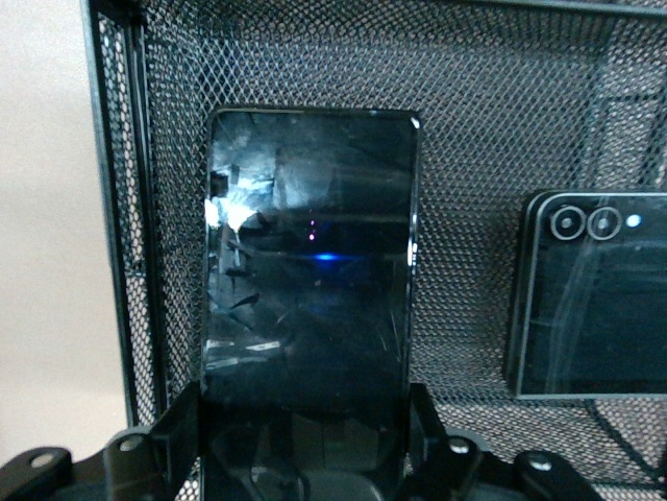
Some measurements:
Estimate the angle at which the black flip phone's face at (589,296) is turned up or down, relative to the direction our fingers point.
7° down
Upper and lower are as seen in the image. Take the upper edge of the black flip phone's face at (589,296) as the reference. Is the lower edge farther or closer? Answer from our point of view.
Farther
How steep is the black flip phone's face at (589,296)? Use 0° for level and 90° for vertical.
2°
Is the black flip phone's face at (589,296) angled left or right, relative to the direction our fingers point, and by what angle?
0°
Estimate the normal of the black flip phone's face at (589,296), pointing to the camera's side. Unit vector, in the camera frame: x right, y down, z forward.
(0.00, 0.23, -0.97)
